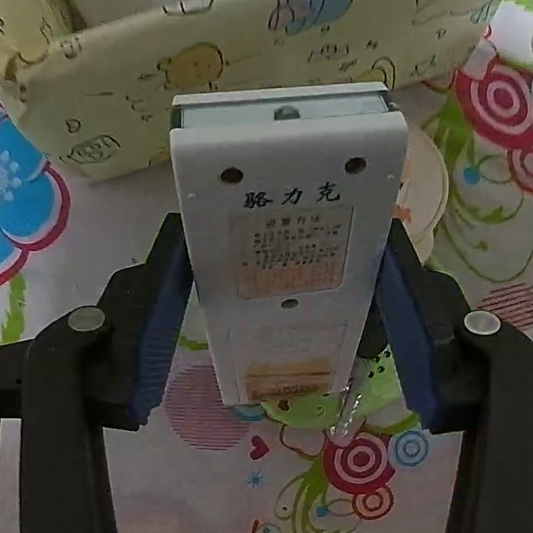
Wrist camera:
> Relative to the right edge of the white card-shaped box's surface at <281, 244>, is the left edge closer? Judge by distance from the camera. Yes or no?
yes
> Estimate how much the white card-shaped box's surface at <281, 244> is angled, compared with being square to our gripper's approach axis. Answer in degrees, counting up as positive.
-14
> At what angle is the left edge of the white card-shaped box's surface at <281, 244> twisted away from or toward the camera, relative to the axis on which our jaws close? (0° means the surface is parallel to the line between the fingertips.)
toward by 5°
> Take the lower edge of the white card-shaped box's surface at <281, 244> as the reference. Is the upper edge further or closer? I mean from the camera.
closer
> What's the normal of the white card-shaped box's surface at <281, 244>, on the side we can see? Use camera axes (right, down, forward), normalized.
(0.08, 0.75, -0.66)
